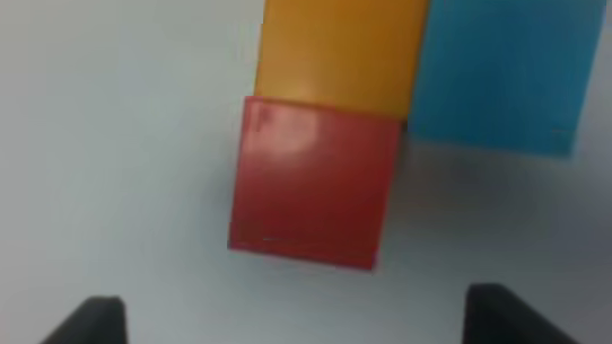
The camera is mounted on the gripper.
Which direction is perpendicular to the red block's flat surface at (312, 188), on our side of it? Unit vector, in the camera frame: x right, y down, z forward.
x=-0.06, y=0.15, z=-0.99
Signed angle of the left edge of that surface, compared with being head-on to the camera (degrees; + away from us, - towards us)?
3
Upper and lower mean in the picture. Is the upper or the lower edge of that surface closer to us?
the upper edge
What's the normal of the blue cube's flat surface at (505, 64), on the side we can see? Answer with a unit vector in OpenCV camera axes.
x=-0.04, y=0.16, z=-0.99
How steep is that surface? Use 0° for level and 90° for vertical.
2°
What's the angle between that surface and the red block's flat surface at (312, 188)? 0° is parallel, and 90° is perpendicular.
1°
